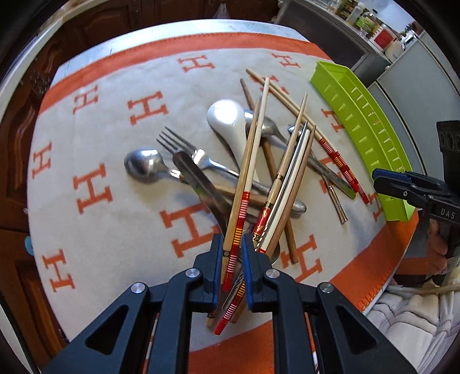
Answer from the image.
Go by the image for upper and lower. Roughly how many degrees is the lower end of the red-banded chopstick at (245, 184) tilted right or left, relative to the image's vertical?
11 deg left
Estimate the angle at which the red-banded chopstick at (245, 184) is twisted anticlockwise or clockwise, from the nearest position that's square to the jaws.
14 deg clockwise
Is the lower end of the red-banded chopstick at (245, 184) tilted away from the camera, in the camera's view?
No
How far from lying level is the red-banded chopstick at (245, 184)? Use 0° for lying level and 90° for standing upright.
4 deg
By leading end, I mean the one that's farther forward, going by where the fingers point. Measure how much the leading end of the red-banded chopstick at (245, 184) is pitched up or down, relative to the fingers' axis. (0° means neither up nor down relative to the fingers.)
63 deg up
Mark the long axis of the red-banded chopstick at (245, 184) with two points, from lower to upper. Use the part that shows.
(222, 291) and (265, 77)
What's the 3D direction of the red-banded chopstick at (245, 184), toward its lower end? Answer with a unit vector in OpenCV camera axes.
(-0.21, 0.95, -0.24)
